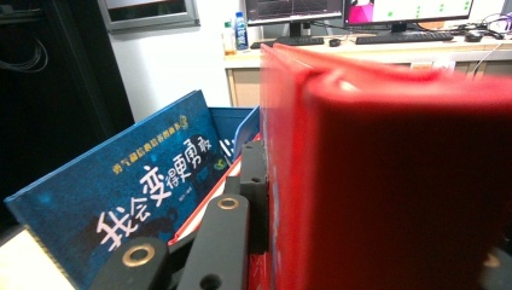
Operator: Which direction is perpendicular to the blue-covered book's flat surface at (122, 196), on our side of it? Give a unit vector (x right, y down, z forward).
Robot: (0.90, -0.08, -0.43)
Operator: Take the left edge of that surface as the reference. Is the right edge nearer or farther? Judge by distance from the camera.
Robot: Farther.
